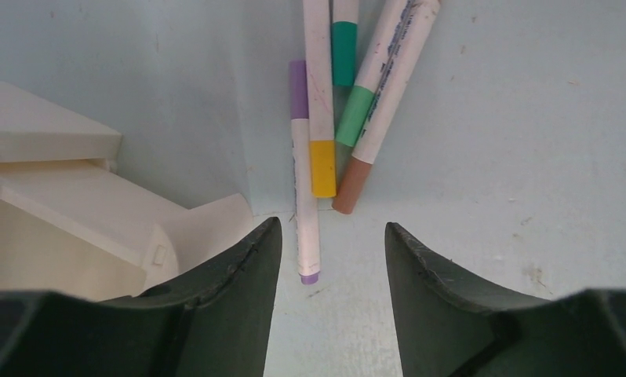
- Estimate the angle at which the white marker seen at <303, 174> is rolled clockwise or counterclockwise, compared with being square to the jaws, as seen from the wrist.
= 3° counterclockwise
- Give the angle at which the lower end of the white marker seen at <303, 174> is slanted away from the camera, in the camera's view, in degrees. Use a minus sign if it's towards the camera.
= 8
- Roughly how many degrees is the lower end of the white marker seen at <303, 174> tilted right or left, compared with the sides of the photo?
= 4° right
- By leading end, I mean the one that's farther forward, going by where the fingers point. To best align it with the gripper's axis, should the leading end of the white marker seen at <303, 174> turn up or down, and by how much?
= Turn it 49° down
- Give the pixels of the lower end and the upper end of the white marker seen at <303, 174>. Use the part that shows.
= <311, 284> and <296, 60>
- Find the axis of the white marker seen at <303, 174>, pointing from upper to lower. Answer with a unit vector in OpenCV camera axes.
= [0.06, 0.98, 0.16]
